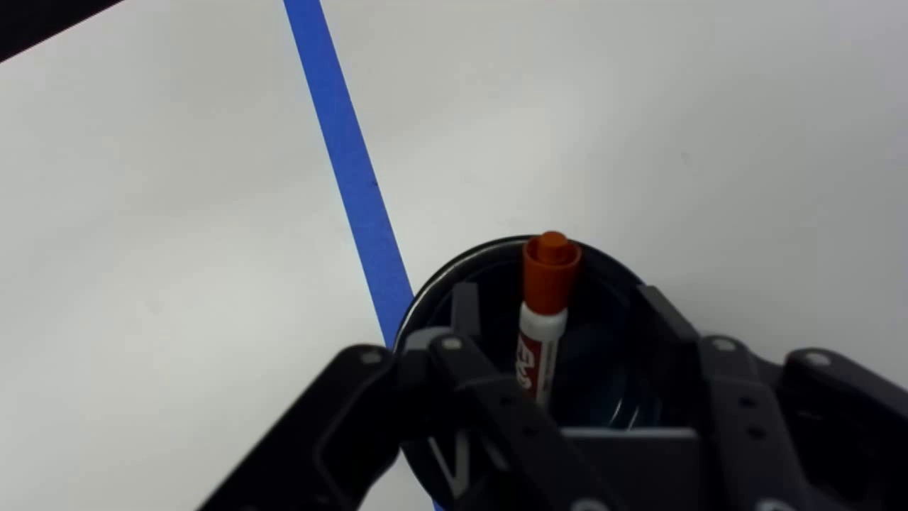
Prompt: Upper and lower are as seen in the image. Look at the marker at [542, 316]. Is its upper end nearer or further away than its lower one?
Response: Nearer.

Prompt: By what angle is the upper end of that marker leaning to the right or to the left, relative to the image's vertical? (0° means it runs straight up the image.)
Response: Right by 10 deg.

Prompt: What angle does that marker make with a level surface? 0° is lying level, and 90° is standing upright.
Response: 44 deg.

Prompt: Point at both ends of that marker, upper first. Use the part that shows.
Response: [557, 232] and [527, 403]

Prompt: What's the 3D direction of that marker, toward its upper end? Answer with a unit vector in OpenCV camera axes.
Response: (0.03, -0.82, -0.58)

